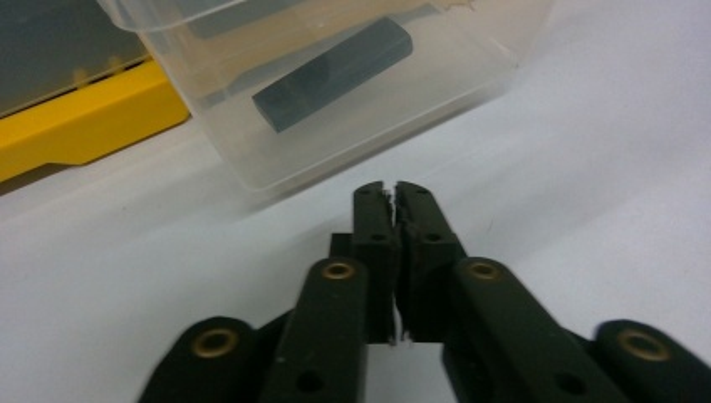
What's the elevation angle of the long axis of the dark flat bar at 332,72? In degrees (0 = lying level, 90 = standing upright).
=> 5 deg.
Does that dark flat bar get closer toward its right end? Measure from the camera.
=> Nope.
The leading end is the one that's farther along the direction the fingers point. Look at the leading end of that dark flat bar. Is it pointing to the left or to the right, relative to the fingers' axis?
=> To the right.
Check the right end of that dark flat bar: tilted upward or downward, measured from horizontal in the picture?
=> Upward.
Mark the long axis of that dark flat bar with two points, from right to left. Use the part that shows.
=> 406,28 and 261,115
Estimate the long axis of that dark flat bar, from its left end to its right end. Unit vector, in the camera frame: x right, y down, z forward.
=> x=0.83, y=-0.55, z=0.13
